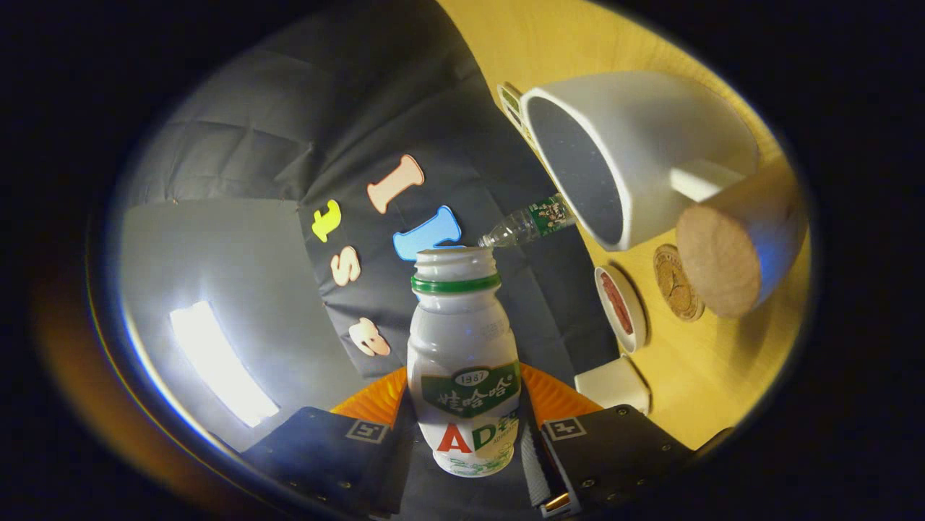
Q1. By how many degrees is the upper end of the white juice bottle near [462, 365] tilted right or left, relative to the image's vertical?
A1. 6° left

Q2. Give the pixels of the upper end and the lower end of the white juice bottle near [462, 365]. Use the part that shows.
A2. [452, 248] and [475, 477]

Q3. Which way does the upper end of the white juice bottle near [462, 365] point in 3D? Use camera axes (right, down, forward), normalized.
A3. x=-0.07, y=-0.99, z=0.09

